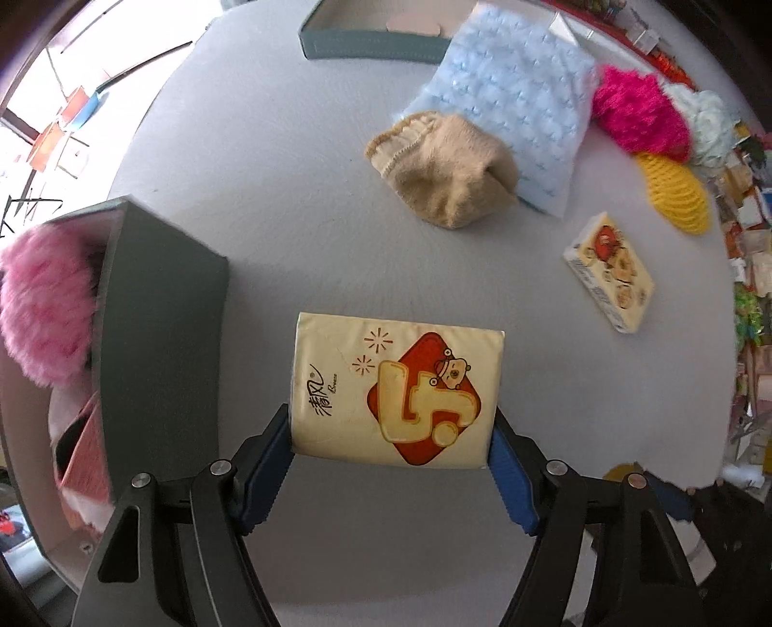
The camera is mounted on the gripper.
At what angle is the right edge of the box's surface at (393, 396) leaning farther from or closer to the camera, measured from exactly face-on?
1 degree closer to the camera.
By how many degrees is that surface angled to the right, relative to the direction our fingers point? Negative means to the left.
-3
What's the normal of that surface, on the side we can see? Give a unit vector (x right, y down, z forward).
x=-0.04, y=-0.12, z=-0.99
